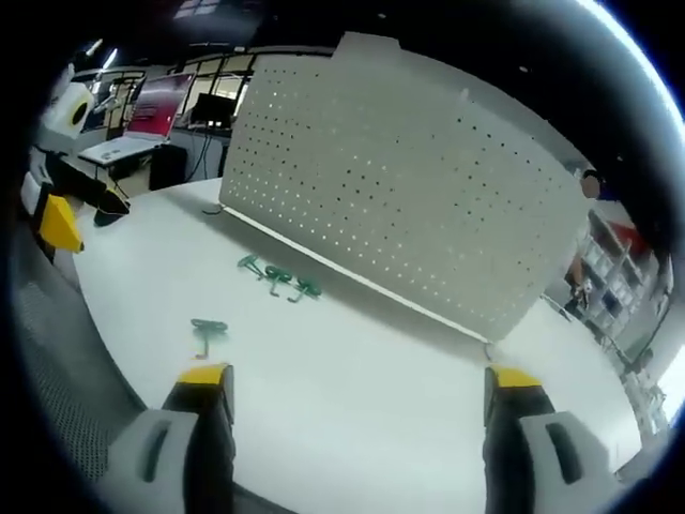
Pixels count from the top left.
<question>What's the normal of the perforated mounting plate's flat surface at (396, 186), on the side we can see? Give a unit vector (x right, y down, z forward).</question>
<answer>x=-0.34, y=0.35, z=-0.87</answer>
